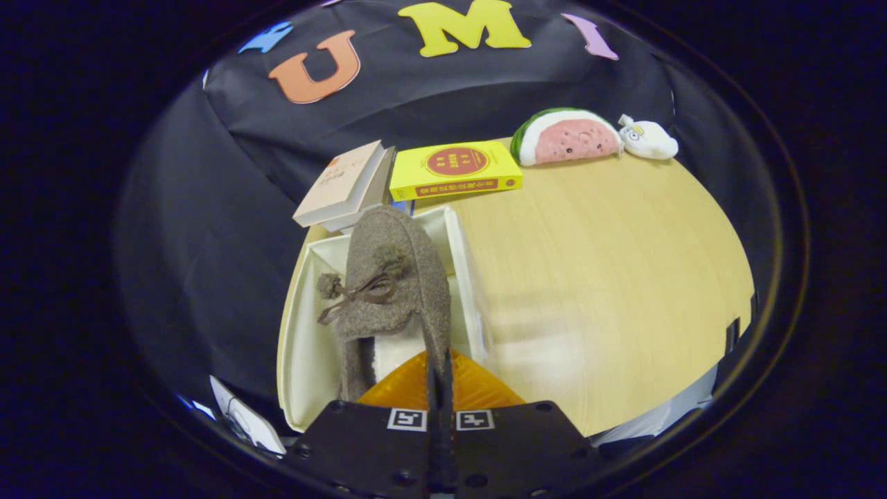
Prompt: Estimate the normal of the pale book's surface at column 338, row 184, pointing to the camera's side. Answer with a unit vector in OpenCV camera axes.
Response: x=-0.25, y=-0.55, z=-0.80

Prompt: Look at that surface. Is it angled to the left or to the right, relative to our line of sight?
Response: Left.

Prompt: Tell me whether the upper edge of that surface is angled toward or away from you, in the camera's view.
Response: Away.

